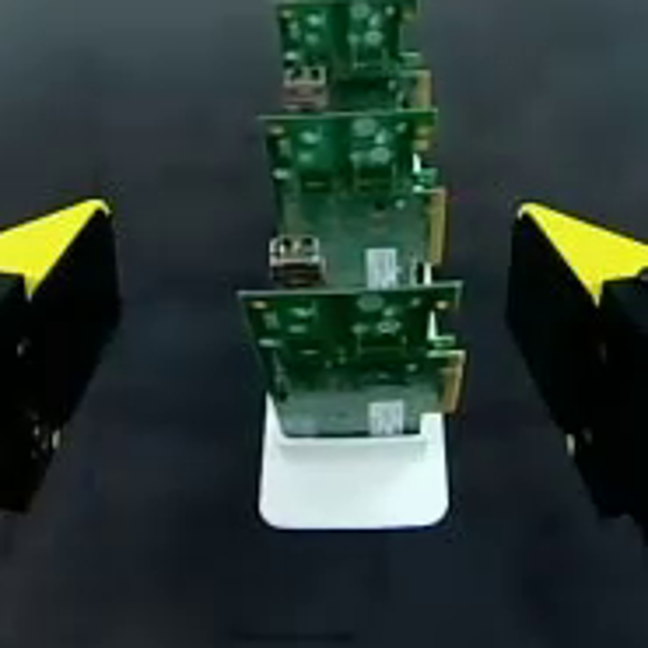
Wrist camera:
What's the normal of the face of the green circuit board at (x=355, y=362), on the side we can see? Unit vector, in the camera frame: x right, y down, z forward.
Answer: (0.01, 0.85, -0.53)
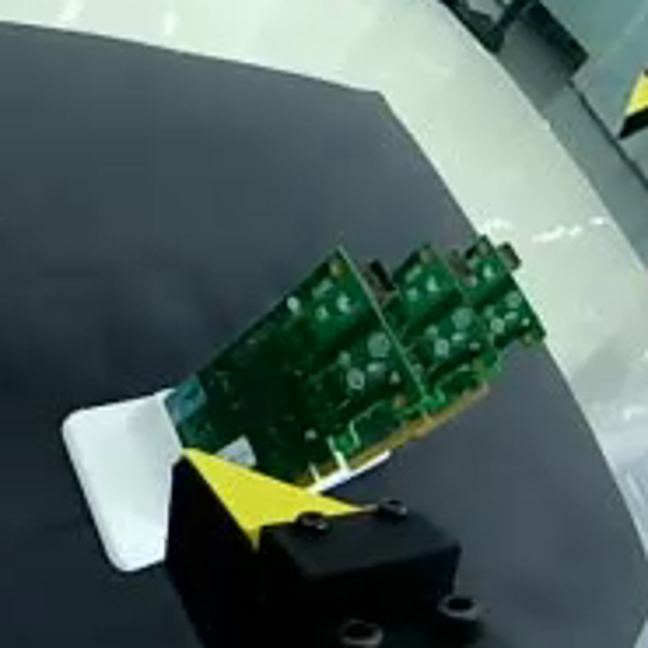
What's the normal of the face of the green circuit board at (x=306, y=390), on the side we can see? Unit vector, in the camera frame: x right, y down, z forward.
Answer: (-0.53, 0.11, -0.84)
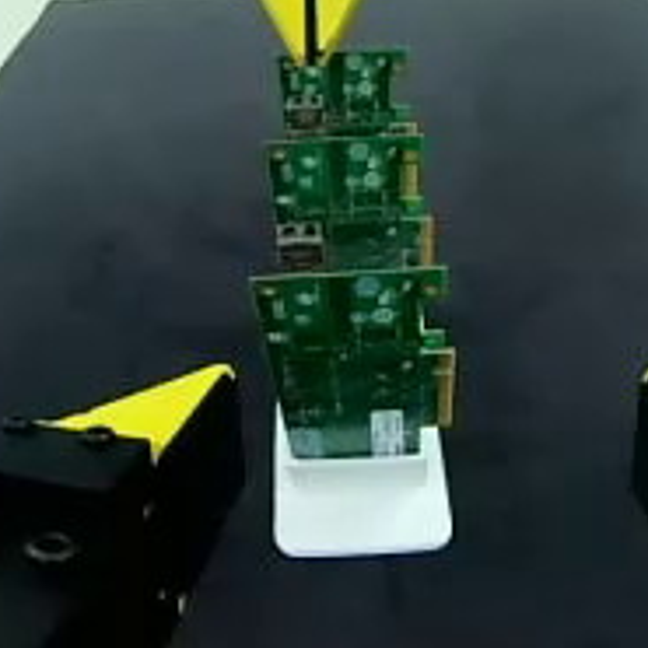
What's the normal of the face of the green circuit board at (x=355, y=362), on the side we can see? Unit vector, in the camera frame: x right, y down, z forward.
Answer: (0.03, 0.74, -0.67)
